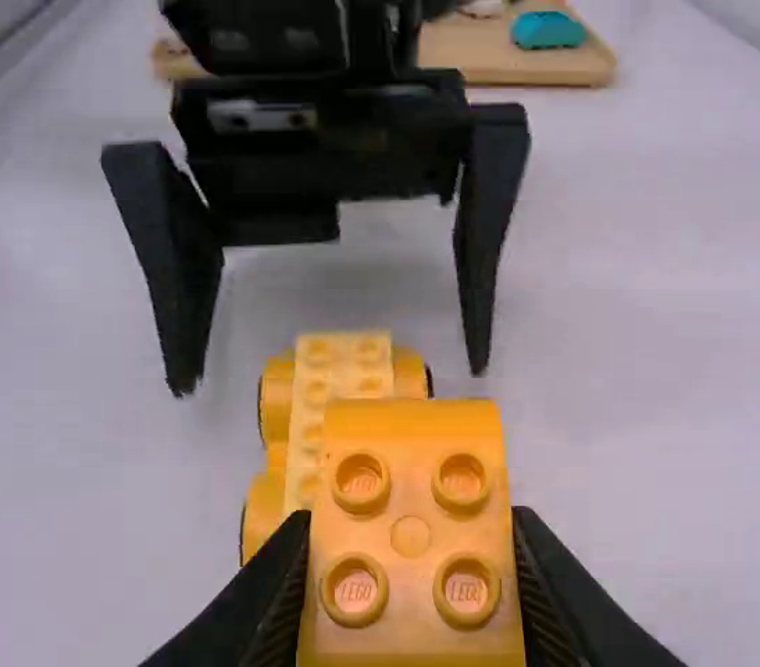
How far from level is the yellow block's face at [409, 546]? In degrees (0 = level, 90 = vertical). 9 degrees
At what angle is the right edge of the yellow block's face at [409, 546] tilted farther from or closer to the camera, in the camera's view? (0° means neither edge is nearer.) 0 degrees
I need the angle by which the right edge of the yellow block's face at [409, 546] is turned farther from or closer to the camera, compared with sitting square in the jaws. farther by 1 degree
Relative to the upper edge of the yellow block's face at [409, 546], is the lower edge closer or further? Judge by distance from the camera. closer
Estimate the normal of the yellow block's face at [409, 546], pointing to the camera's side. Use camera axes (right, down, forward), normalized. x=-0.05, y=-0.57, z=-0.82
